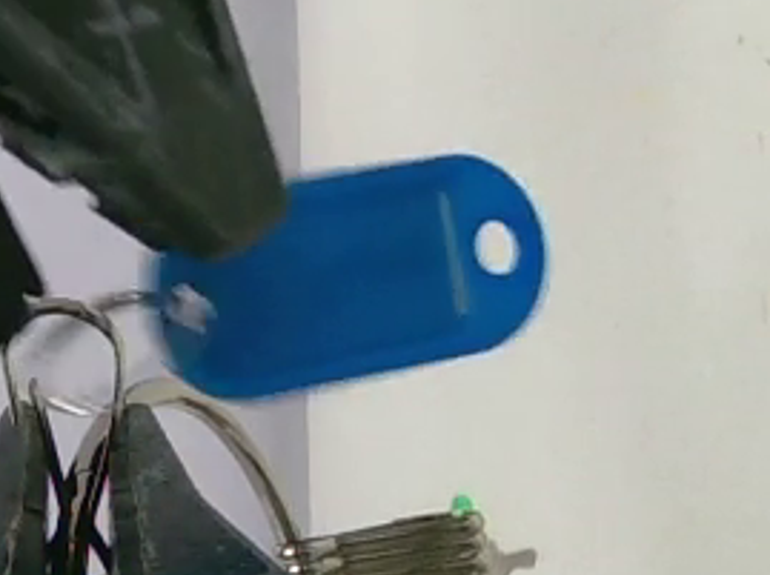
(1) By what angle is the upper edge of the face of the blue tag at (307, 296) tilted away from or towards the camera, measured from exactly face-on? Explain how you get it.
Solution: Normal (right, down, forward): [0.53, -0.07, -0.84]
Result: 4 degrees away from the camera
